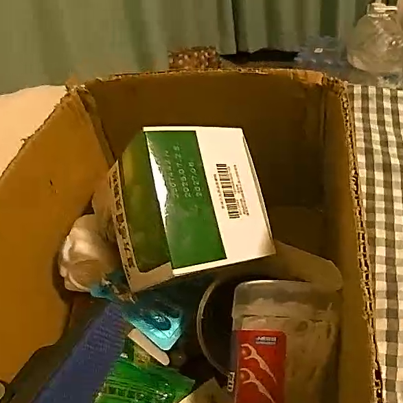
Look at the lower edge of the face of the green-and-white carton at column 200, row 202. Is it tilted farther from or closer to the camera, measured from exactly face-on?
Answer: Closer.
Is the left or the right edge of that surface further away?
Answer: Right.
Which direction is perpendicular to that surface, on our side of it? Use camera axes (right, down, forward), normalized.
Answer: x=0.43, y=-0.30, z=-0.85
